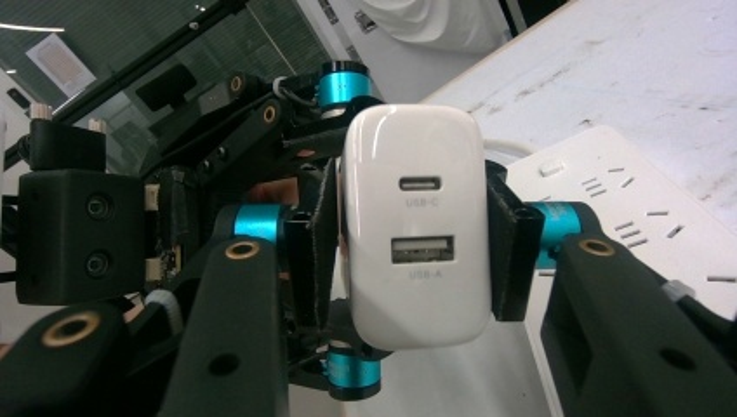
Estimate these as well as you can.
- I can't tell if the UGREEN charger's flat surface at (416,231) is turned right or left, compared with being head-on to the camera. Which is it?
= right
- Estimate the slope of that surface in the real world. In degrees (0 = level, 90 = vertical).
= 66°
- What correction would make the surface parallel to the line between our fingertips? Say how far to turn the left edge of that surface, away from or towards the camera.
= turn it away from the camera by 5°
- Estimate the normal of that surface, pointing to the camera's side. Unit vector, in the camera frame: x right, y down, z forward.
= (0.09, -0.04, -1.00)
